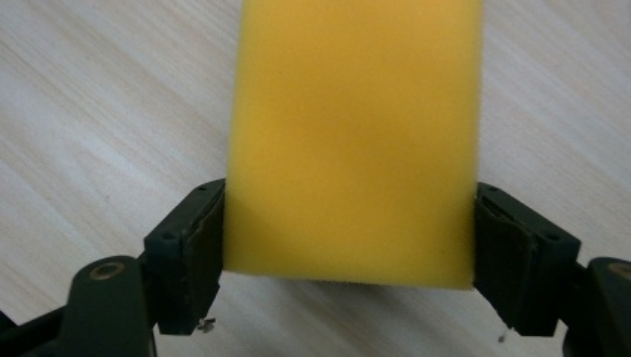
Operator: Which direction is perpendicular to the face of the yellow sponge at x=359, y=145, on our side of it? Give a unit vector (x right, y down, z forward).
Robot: (-0.05, -0.05, -1.00)
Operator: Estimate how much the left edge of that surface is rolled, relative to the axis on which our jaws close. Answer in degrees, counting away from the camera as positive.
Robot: 3
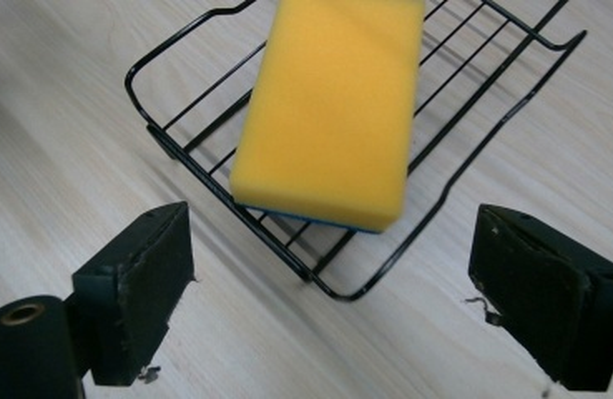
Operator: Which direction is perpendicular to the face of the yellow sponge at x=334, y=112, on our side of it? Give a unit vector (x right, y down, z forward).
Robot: (0.05, -0.30, -0.95)
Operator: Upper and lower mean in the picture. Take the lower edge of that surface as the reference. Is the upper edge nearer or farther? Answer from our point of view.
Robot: farther
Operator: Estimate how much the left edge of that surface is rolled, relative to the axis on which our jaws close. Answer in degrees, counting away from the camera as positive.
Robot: -1
